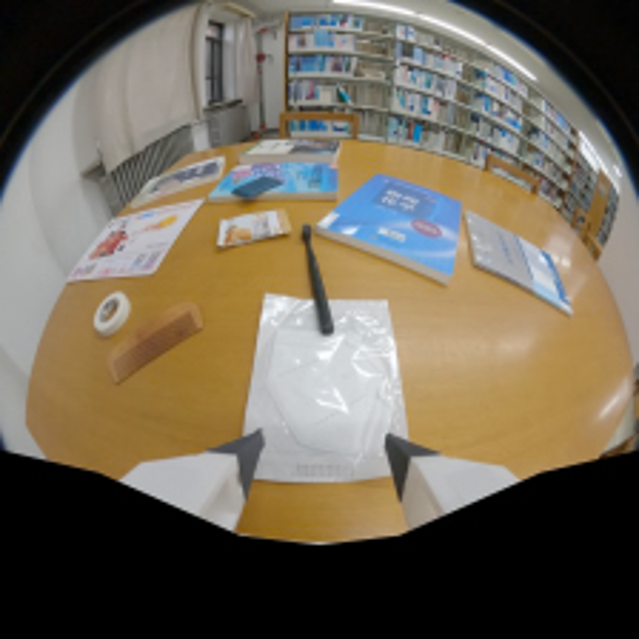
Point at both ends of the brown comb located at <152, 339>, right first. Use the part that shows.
<198, 310> and <109, 371>
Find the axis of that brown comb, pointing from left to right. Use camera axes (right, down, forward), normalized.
x=0.78, y=-0.51, z=0.38
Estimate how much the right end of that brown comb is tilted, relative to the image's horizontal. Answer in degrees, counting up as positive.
35
